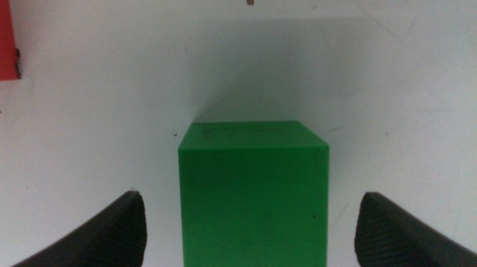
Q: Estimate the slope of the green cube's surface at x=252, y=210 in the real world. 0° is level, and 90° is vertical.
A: 3°.
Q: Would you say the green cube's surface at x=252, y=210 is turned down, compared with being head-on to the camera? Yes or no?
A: Yes.
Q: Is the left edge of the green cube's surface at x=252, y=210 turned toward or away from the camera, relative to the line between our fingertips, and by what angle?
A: Toward by 4°.
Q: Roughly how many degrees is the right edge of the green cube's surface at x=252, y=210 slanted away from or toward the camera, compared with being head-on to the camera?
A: Away by 7°.
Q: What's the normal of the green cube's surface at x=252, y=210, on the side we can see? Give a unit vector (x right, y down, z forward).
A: x=0.08, y=0.18, z=-0.98
